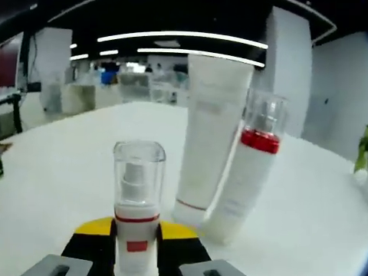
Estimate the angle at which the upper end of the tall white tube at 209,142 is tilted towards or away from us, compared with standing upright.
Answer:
away from us by 1 deg
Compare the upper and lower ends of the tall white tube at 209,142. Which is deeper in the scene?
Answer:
the lower end
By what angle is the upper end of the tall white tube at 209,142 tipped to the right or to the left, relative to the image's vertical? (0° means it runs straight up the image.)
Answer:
to the right by 12 deg
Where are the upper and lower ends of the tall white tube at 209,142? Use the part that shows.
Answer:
220,58 and 185,223
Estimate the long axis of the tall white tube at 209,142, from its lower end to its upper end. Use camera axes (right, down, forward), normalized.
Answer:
[0.16, -0.94, -0.31]
